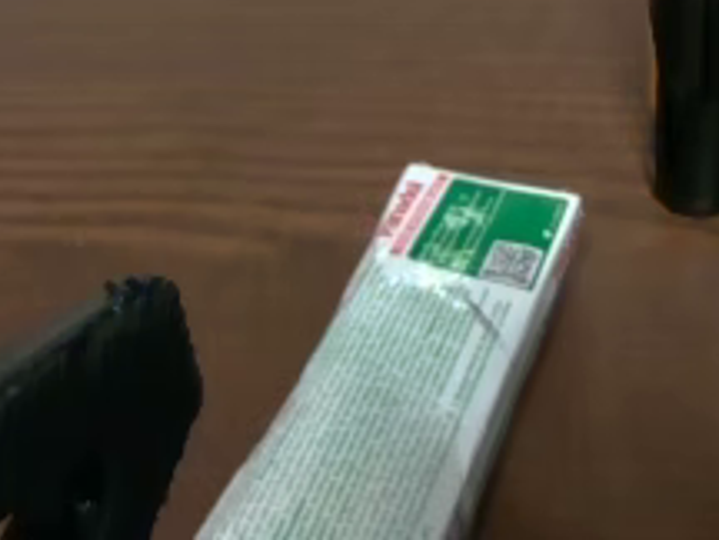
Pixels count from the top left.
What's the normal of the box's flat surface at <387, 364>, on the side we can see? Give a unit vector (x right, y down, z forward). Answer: (-0.13, -0.66, -0.74)
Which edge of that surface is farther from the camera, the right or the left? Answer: The left edge.
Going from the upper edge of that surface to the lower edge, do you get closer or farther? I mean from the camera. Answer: Closer.
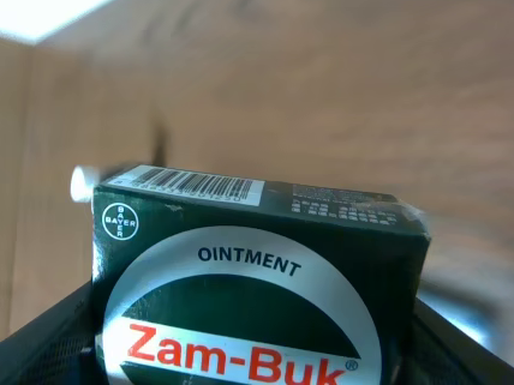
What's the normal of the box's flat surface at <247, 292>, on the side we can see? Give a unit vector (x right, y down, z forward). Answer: (-0.07, 0.20, -0.98)
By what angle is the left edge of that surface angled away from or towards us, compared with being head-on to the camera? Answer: 6 deg away from us.
